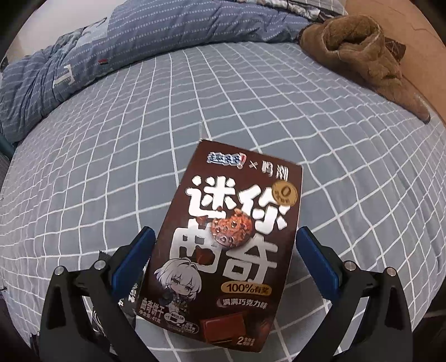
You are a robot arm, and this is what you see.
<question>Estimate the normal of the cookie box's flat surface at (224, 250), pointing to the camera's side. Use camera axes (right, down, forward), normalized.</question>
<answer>[-0.02, -0.48, -0.88]</answer>
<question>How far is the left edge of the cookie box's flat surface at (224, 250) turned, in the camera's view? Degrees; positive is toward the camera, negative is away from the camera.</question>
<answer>-1</answer>
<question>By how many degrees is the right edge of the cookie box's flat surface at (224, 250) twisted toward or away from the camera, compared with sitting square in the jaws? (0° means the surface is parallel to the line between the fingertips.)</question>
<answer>0 degrees.</answer>
